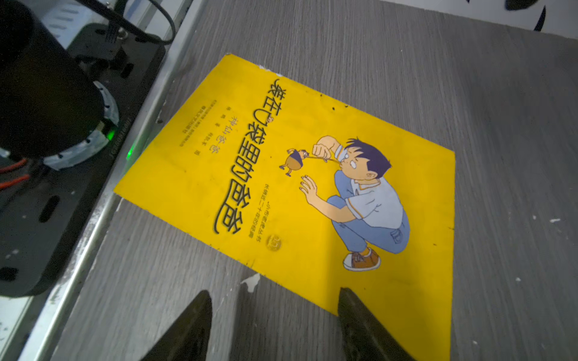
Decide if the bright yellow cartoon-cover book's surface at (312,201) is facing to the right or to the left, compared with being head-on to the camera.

To the right

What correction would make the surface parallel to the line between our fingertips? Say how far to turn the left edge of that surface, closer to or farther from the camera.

Turn it 5 deg farther from the camera

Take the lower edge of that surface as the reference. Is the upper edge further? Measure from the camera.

Yes

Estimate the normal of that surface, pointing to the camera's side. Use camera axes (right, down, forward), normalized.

x=0.15, y=-0.39, z=-0.91

